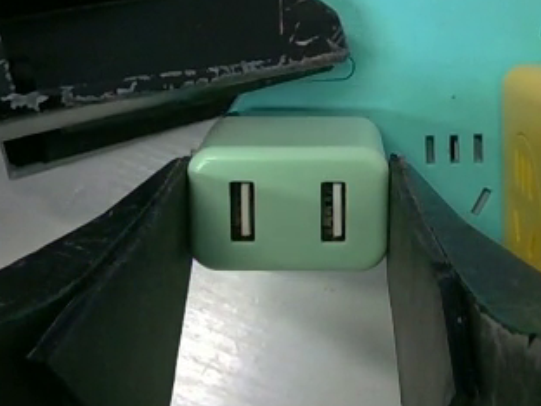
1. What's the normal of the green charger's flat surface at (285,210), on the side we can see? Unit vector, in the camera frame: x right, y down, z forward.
(-0.09, 0.23, -0.97)
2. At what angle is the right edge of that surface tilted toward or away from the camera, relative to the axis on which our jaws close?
1° toward the camera.
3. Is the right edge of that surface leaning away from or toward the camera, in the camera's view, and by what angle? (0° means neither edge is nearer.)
4° toward the camera.
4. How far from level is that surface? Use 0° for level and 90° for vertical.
12°.
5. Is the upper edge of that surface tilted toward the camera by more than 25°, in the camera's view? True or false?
False.
